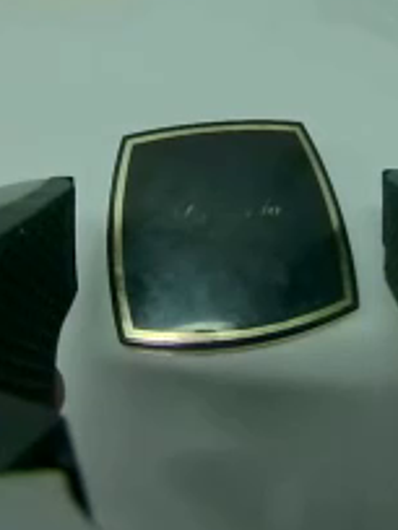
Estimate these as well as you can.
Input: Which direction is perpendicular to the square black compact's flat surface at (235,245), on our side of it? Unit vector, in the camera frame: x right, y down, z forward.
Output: [0.00, -0.23, -0.97]
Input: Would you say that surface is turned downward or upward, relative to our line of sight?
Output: Upward
